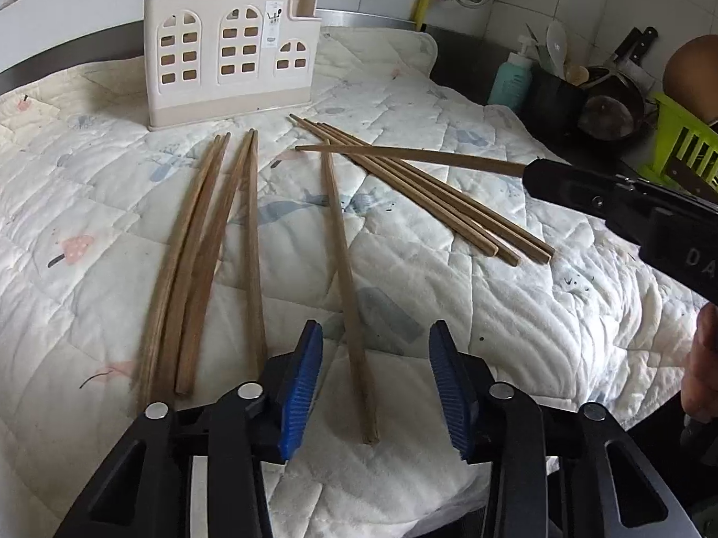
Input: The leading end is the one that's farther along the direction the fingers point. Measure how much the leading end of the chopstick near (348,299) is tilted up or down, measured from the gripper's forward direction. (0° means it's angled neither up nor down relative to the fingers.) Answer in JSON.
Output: {"direction": "up", "degrees": 30}
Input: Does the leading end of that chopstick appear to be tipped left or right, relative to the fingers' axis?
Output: Left
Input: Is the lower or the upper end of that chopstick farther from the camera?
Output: Upper
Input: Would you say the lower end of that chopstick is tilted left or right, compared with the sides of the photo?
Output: Right
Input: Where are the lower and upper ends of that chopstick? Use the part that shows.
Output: (373,444) and (327,153)
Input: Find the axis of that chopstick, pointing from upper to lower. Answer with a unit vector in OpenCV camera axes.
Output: [0.14, 0.75, -0.65]
